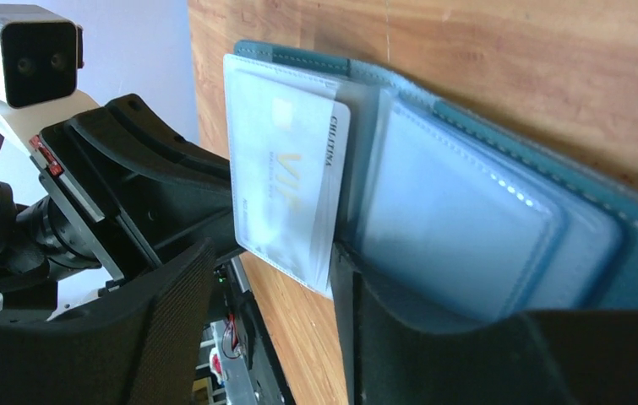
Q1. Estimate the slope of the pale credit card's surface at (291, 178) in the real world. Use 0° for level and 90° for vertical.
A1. 28°.

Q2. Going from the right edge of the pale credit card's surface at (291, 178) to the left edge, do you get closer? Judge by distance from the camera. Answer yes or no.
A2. No.

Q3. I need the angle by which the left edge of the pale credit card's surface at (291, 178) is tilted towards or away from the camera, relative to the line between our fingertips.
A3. Away by 42°.

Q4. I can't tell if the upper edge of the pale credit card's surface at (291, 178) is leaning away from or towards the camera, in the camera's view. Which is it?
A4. Towards.

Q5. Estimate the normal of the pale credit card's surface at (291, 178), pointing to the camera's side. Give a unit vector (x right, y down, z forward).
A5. x=-0.62, y=0.39, z=-0.68

